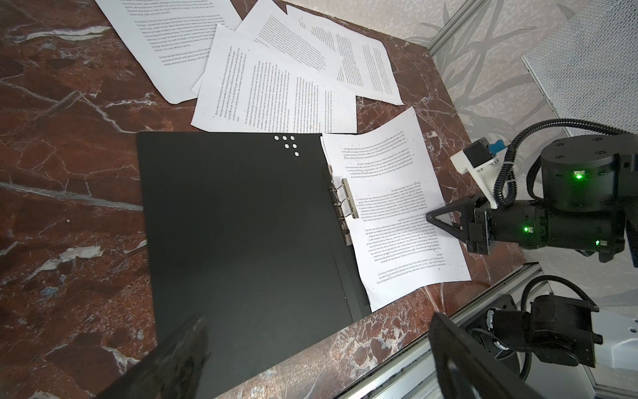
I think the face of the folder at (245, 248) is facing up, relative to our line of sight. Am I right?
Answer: Yes.
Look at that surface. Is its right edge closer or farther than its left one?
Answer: Farther.
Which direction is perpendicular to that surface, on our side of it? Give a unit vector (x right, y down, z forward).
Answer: x=0.43, y=-0.34, z=-0.84
